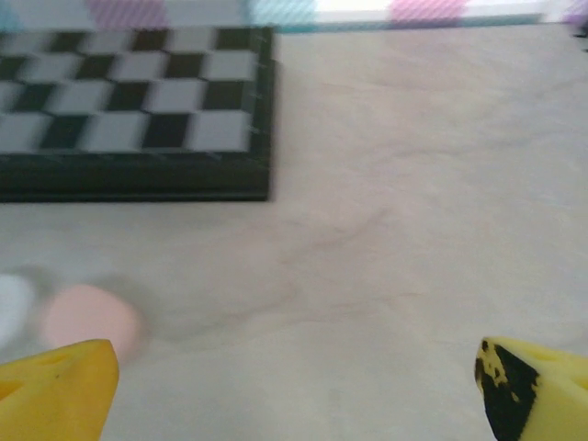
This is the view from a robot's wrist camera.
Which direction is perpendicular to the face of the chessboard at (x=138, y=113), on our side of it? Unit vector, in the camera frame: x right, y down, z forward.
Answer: x=-0.01, y=-0.53, z=-0.85
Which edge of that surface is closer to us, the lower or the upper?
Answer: the lower edge
